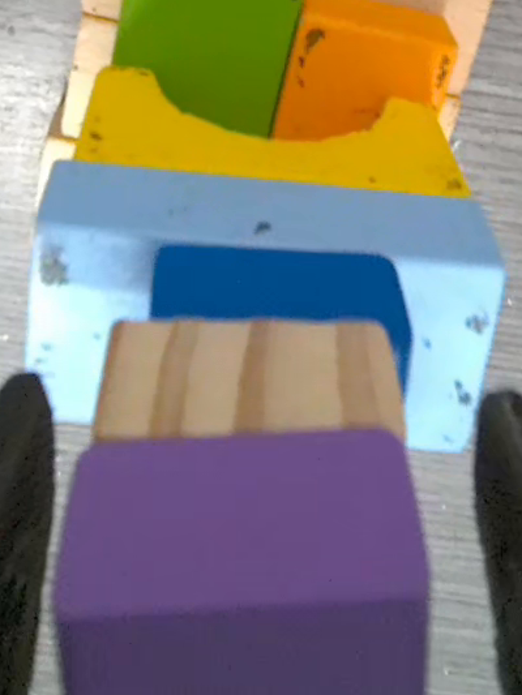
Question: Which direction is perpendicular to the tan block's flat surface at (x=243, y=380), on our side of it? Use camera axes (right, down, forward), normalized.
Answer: x=0.05, y=-0.79, z=-0.61

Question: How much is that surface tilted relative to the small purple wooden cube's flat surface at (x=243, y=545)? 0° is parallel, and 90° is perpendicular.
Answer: 6 degrees.

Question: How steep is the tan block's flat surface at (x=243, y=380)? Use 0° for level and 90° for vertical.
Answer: 86 degrees.

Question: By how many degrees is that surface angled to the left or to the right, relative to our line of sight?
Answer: 4 degrees to the right.

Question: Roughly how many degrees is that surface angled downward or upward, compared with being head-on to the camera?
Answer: 50 degrees upward.

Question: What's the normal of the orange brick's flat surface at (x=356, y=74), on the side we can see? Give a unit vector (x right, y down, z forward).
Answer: x=0.04, y=0.56, z=-0.83

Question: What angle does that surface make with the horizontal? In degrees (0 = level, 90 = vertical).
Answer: 8 degrees.

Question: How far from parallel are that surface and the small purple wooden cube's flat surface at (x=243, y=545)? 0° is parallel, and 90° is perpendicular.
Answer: 80 degrees.

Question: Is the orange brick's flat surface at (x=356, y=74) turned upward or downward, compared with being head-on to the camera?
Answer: Downward.

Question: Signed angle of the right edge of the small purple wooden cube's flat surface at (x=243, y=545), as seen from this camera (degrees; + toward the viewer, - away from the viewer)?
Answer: -2

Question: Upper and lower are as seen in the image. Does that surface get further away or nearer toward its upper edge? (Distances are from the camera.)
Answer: Further away.

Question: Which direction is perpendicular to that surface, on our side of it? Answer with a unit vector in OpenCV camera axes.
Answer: x=0.04, y=-0.72, z=-0.70

